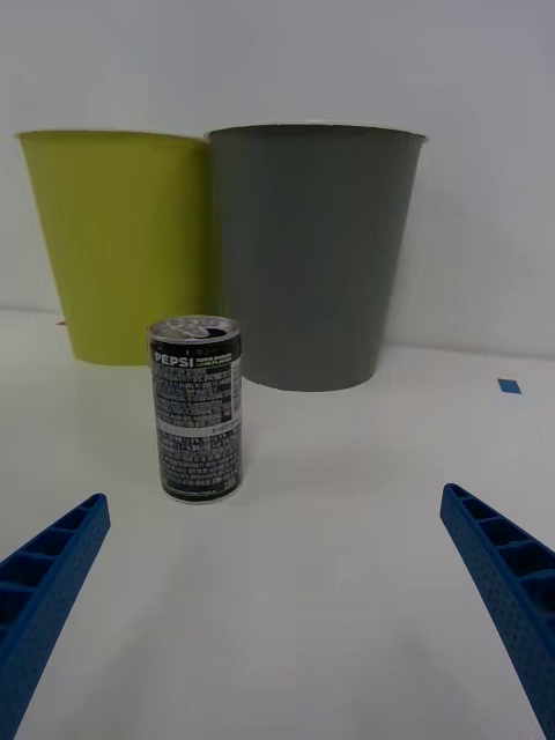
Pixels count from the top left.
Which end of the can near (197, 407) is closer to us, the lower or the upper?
upper
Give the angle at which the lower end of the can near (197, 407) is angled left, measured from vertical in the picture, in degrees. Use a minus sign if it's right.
-4
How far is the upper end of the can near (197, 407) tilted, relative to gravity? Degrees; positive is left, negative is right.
1
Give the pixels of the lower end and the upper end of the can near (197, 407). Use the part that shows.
(204, 500) and (192, 316)
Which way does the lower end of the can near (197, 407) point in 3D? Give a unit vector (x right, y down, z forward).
x=-0.01, y=0.93, z=0.36
